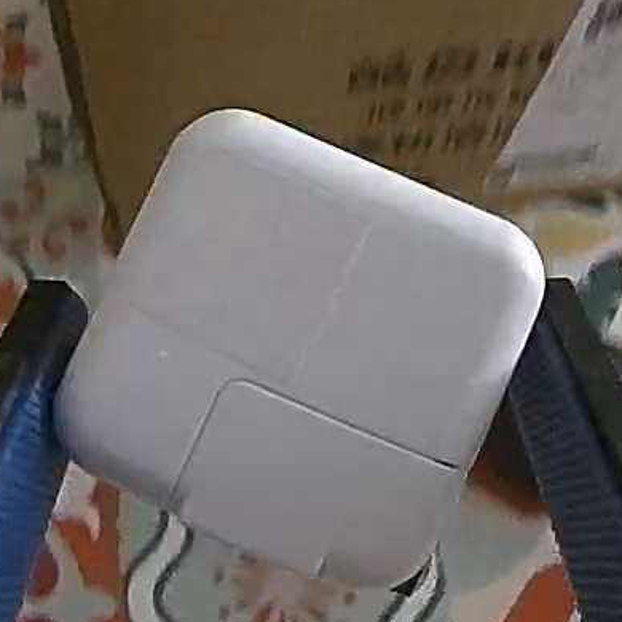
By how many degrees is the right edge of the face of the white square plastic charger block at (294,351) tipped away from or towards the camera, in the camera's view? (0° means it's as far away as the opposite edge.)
towards by 1 degree

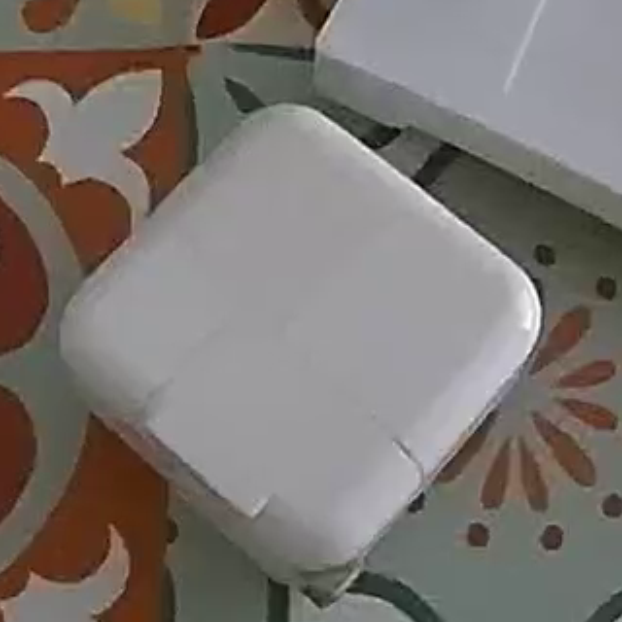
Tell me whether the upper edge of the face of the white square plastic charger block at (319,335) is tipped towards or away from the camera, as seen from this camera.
away

